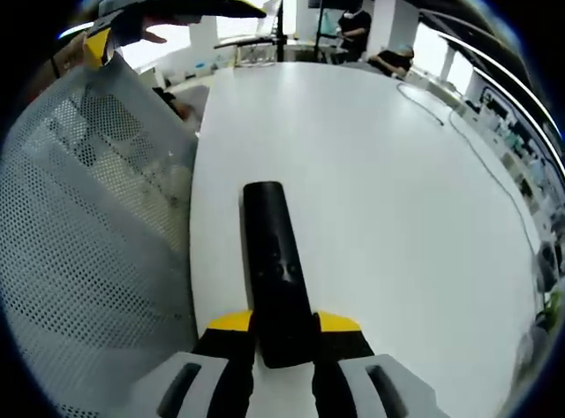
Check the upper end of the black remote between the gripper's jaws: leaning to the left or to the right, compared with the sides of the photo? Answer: Left
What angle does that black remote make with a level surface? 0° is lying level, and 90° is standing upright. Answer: 0°
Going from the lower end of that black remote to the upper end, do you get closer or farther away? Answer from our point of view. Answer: Farther away
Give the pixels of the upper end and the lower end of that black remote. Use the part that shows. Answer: <263, 181> and <292, 366>
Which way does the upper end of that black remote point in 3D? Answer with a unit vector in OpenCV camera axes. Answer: x=-0.15, y=-0.81, z=0.56
